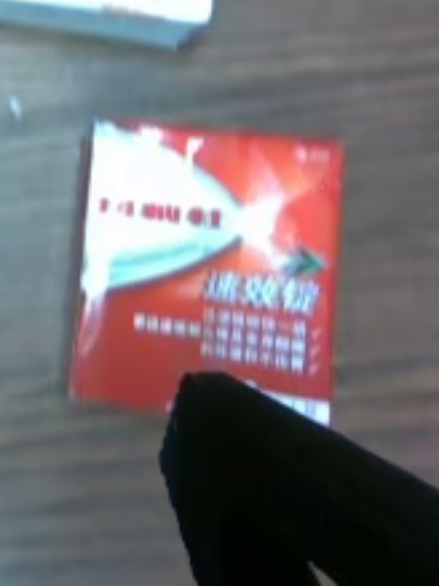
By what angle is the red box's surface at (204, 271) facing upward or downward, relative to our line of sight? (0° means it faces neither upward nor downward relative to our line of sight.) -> 3° downward.
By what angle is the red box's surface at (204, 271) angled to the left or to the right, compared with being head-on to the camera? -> 11° to the right.
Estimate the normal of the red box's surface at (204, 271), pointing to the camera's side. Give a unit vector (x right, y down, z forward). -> [0.20, 0.06, -0.98]
